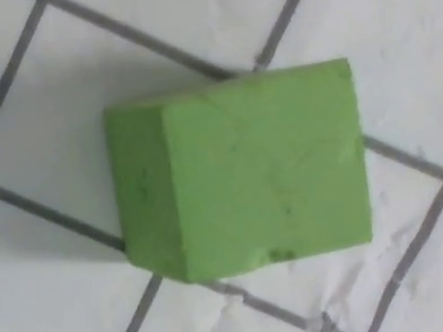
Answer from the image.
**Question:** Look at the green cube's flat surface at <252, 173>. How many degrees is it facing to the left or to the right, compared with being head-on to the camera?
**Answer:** 24 degrees to the right

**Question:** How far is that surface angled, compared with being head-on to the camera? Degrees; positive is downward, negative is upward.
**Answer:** 2

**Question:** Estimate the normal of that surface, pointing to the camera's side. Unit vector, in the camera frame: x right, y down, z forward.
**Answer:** x=0.38, y=0.03, z=-0.92

